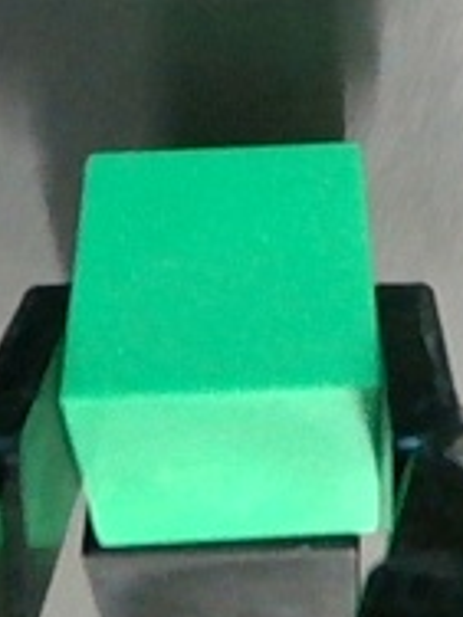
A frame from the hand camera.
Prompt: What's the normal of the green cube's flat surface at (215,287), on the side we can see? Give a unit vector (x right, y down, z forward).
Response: [-0.11, -0.52, -0.85]

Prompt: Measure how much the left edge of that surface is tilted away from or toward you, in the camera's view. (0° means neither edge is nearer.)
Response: 8° away.

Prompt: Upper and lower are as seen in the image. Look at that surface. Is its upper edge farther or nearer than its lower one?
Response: Farther.

